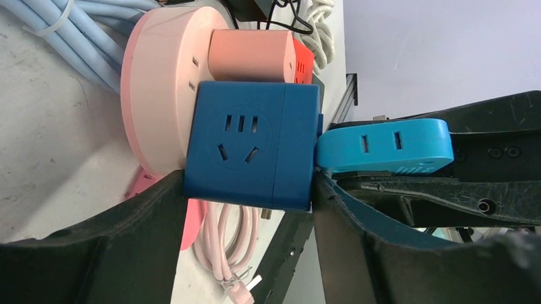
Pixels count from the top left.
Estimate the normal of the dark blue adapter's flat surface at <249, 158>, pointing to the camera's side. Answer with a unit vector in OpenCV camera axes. x=-0.11, y=-0.20, z=-0.97
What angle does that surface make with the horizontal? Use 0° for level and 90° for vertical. 73 deg
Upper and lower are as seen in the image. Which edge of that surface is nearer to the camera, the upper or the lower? lower
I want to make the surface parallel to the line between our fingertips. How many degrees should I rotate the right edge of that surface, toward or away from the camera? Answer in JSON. {"turn": "away", "degrees": 8}
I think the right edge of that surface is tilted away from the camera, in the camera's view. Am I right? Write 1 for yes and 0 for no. 0
